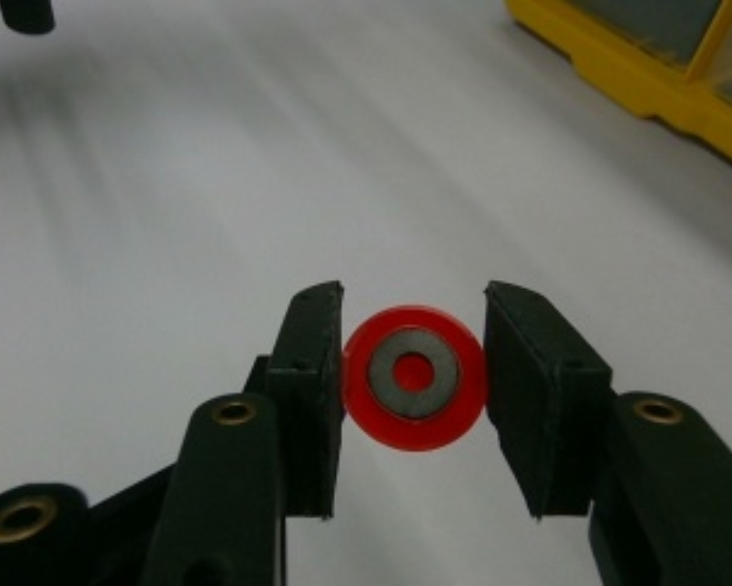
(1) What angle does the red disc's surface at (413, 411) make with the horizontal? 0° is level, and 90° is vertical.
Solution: 30°
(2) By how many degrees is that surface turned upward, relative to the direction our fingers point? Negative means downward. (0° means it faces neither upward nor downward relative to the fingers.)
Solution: 23
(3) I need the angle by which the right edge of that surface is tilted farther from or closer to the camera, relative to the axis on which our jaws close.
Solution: Closer by 3°
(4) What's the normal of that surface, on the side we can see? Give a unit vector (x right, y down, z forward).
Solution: [-0.05, -0.09, -0.99]
